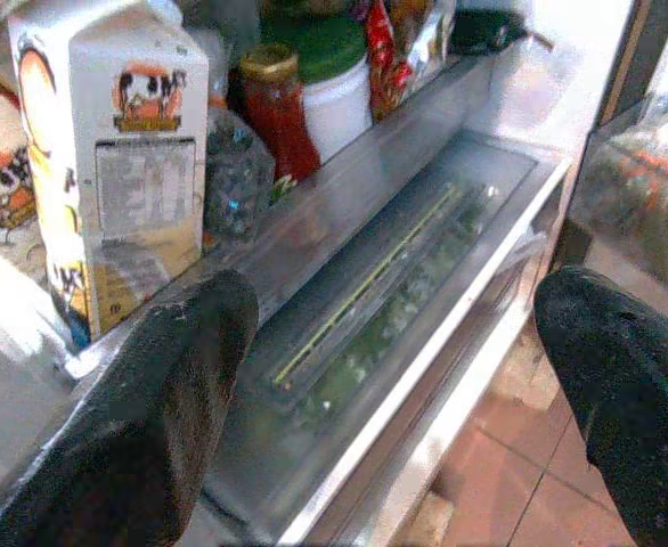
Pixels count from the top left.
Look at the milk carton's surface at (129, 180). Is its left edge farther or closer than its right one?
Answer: closer
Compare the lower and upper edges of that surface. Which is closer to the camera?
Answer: the upper edge
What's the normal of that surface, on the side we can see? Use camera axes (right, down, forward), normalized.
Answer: (0.70, 0.45, -0.56)
